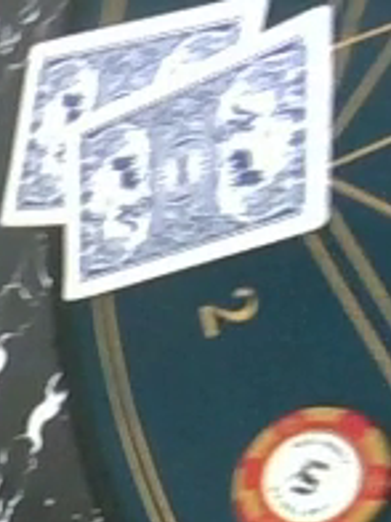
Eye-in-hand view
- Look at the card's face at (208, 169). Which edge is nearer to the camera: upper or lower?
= The lower edge
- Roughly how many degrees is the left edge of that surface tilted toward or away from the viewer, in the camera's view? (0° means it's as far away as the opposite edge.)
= 35° away from the viewer
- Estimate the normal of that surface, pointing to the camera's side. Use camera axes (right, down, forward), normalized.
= [-0.56, -0.17, -0.81]
